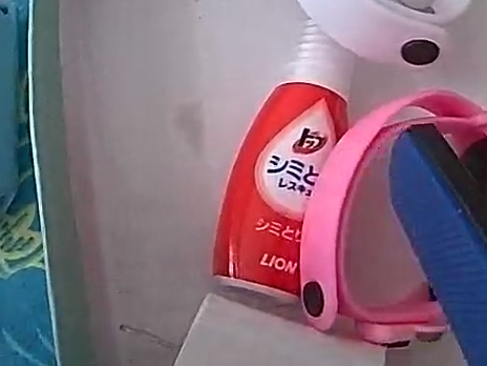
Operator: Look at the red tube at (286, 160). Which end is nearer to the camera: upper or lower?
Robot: the lower end
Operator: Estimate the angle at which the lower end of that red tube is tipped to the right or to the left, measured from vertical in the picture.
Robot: 23 degrees to the left
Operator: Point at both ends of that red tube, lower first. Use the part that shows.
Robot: (231, 285) and (336, 34)
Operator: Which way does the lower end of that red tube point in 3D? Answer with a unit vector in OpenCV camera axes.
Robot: x=-0.38, y=0.89, z=-0.26
